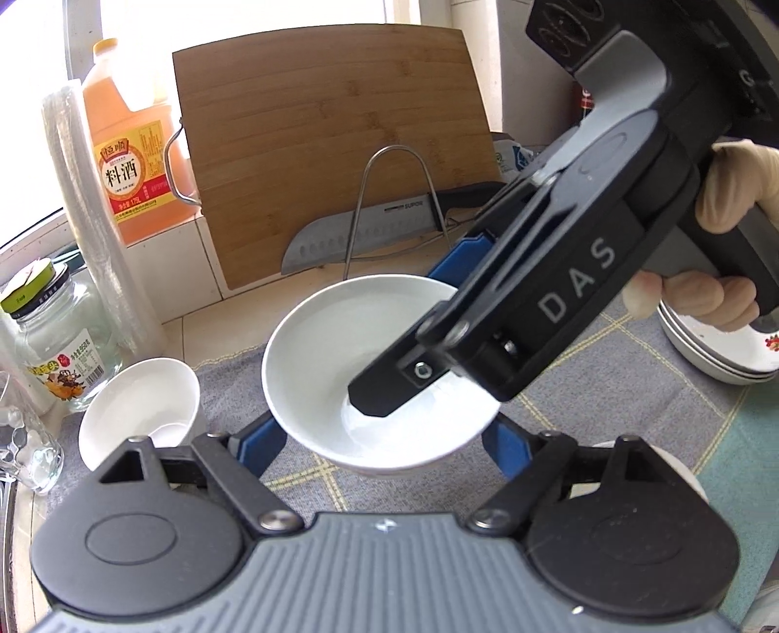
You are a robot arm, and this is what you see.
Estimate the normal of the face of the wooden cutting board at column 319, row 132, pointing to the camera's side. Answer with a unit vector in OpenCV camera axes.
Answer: (0.47, 0.21, -0.86)
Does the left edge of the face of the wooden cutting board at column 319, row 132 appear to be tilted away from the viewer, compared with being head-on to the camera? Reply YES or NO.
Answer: NO
